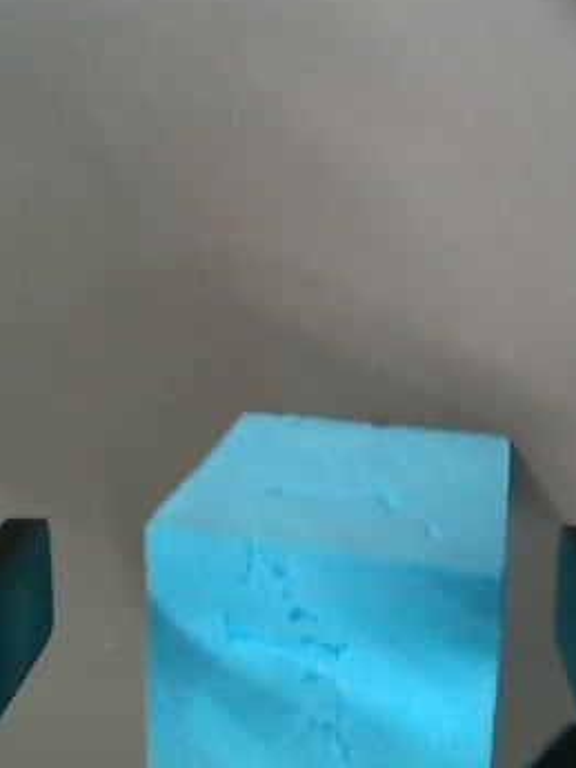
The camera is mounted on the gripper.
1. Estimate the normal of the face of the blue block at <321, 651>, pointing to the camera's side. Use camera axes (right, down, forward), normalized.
[-0.28, 0.28, -0.92]
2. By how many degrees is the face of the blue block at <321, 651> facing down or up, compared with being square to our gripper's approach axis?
2° down
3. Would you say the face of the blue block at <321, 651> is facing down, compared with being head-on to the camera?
yep
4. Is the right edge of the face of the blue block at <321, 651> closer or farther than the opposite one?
closer
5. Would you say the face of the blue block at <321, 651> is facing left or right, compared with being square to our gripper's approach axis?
left
